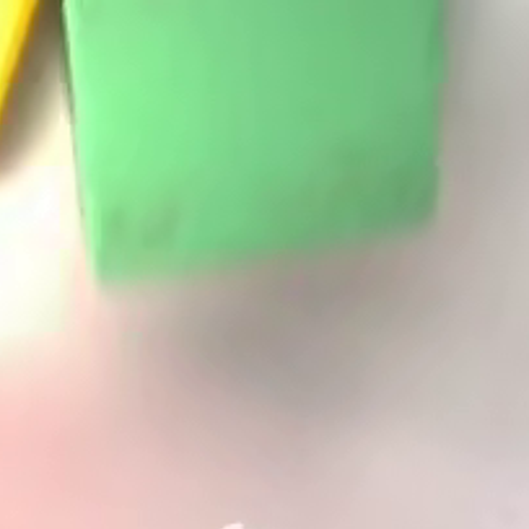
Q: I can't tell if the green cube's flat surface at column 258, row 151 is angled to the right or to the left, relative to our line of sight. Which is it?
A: to the right
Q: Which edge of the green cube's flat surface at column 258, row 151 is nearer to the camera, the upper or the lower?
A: the upper edge
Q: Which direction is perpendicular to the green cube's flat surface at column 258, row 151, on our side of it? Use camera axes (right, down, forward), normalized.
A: [0.20, 0.25, -0.95]
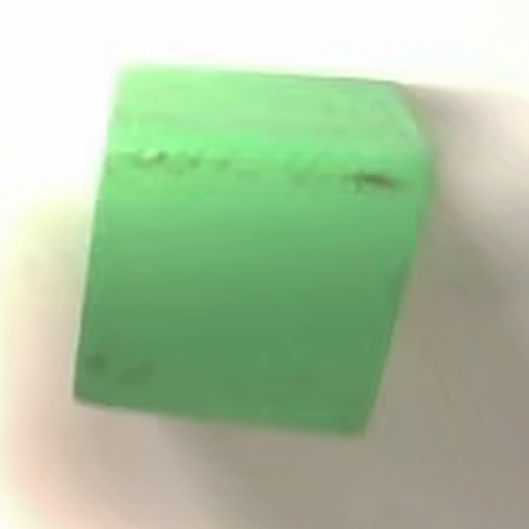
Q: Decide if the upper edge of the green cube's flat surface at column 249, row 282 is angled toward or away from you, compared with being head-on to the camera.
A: toward me
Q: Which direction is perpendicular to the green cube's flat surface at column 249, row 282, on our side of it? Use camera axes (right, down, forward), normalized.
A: [0.05, 0.36, -0.93]
